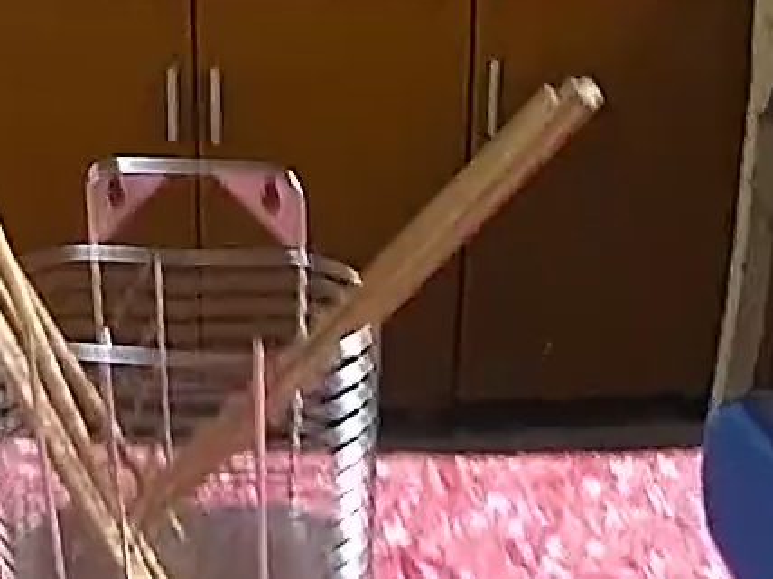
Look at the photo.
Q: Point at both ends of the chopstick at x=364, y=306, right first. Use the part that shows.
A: x=591, y=80 and x=128, y=522
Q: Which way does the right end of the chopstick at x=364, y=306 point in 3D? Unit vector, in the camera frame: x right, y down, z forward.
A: (0.68, -0.65, -0.33)
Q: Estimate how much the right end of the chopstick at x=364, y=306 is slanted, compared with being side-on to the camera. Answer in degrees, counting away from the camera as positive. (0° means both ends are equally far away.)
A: -23
